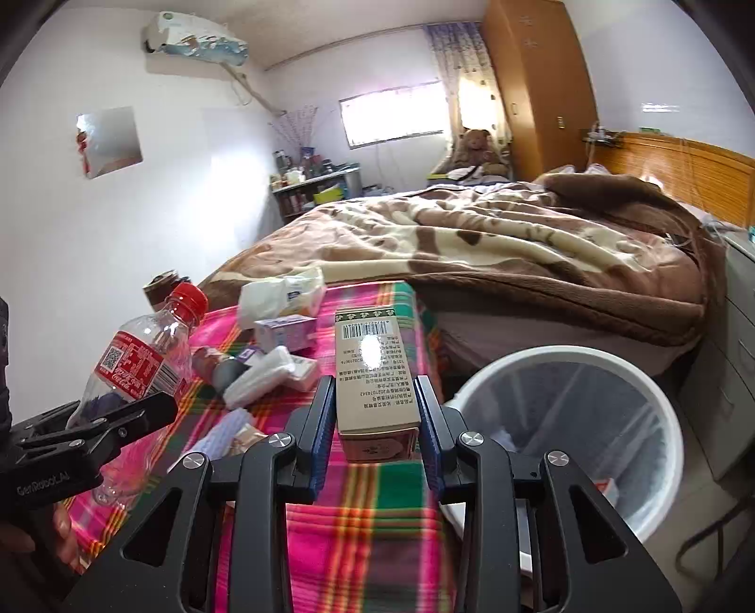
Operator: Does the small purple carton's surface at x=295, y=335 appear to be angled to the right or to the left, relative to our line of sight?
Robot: To the right.
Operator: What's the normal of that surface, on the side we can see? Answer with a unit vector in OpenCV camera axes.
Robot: x=0.76, y=0.05, z=-0.65
